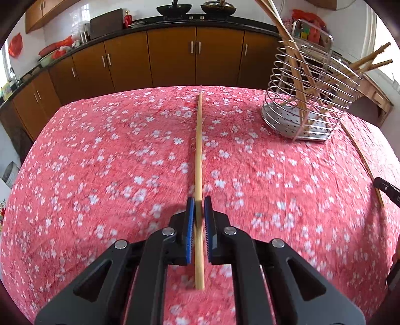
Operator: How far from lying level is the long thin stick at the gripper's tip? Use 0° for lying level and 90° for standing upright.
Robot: 0 degrees.
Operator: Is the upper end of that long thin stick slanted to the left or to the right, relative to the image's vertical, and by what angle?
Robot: 0 degrees.
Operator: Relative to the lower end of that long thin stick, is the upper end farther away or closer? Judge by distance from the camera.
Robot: Farther away.
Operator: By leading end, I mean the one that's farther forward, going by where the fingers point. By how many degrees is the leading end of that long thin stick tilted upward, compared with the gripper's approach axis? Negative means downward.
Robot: 38
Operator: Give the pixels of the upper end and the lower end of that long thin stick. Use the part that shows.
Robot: (199, 92) and (198, 290)
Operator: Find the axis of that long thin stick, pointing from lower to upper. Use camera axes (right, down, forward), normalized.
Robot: (0.00, -0.80, 0.60)
